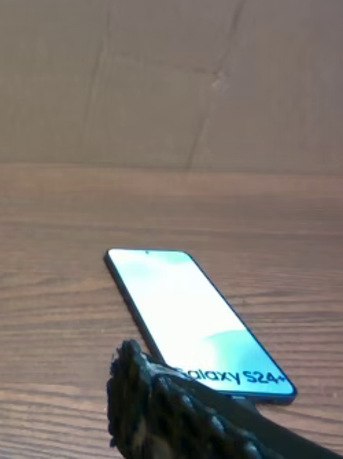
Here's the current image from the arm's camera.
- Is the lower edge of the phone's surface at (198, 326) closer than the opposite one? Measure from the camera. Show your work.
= Normal (right, down, forward): (0.25, -0.85, -0.47)
Result: yes
